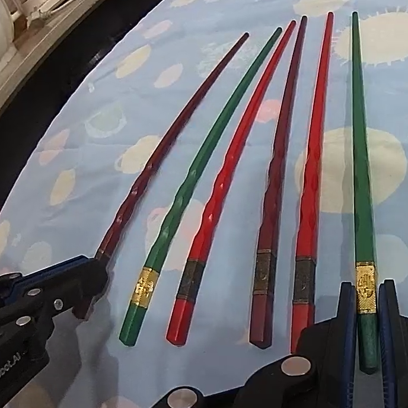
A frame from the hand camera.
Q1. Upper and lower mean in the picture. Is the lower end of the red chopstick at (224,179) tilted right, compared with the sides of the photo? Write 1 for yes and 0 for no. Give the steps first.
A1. Ends: lower (175,345); upper (294,21)
Result: 0

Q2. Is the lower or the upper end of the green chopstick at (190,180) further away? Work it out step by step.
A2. Ends: upper (280,27); lower (125,345)
Axis, lower to upper (right, down, forward): (0.39, -0.85, 0.36)
Result: The upper end

